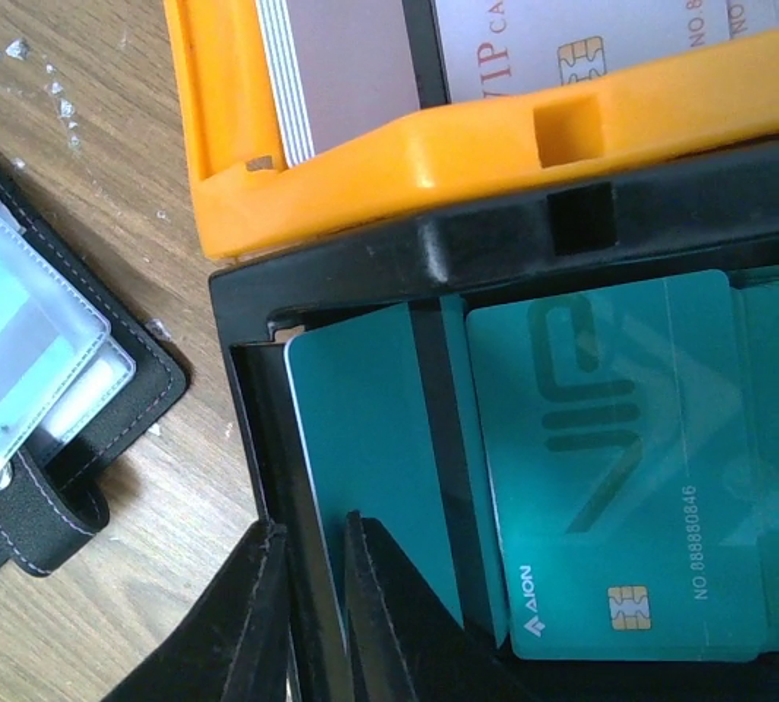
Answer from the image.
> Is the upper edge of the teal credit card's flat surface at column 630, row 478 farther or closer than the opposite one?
closer
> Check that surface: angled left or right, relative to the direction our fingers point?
left
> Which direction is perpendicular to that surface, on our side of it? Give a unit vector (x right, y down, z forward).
(-0.11, 0.19, -0.98)
